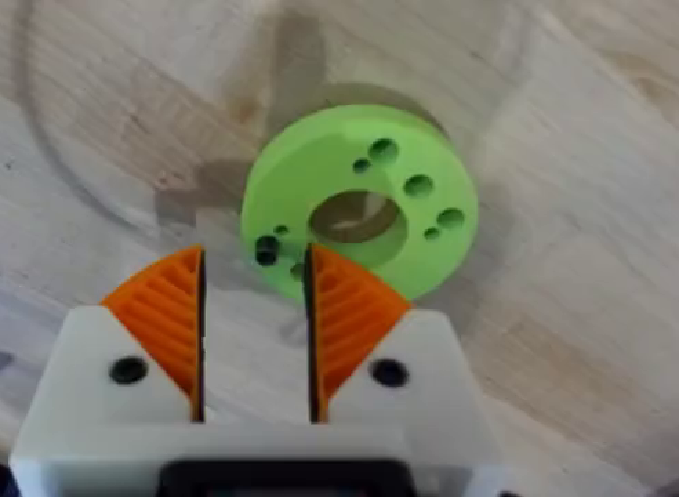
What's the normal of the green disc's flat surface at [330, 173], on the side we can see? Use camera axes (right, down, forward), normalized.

[0.06, 0.59, -0.81]

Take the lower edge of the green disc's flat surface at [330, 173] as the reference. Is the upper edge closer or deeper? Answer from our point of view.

Closer.

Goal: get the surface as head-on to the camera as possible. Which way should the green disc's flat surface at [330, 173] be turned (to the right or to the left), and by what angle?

Turn it left by 3°.

